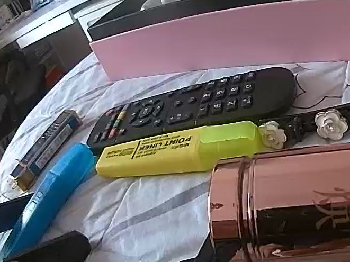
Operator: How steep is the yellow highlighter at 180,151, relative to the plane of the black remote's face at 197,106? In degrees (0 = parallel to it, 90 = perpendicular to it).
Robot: 1°
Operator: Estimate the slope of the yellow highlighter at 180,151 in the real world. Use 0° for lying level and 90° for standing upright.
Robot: 1°
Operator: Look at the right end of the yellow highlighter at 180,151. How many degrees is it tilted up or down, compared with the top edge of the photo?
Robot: 10° up
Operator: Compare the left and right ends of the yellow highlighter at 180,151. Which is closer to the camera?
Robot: right
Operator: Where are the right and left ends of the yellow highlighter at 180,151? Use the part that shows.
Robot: 265,136 and 95,167
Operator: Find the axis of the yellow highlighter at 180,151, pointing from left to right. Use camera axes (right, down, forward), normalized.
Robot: (0.86, -0.17, -0.48)
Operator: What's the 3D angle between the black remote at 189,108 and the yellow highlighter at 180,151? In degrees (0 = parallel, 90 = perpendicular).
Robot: 1°
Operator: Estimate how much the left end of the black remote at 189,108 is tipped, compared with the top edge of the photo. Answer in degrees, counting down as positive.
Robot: 12
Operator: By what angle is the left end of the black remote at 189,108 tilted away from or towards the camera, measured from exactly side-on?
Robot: 29° away
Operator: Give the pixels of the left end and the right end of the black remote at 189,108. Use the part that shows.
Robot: 84,133 and 296,87
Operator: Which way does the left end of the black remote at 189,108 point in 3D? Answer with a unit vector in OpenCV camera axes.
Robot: (-0.86, 0.16, 0.49)
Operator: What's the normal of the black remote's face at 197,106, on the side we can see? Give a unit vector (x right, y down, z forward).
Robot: (-0.44, -0.70, -0.56)
